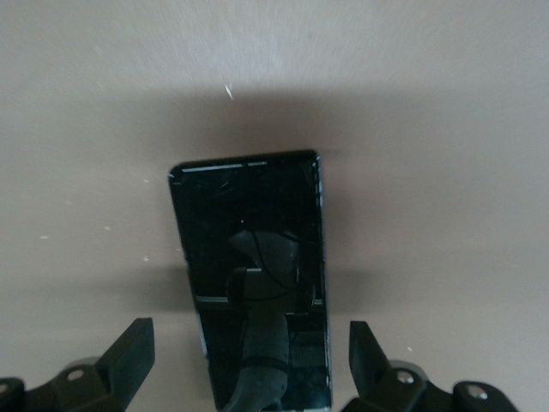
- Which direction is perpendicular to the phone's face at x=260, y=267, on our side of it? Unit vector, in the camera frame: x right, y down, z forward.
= x=-0.02, y=0.30, z=-0.95
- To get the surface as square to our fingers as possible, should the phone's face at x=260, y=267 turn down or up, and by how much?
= Turn it 11 deg up
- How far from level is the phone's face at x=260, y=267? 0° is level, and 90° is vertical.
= 3 deg
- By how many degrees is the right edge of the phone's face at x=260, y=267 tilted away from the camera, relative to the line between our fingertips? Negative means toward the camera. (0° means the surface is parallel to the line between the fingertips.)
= -2
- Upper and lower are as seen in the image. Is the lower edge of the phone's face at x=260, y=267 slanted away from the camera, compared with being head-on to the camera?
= Yes
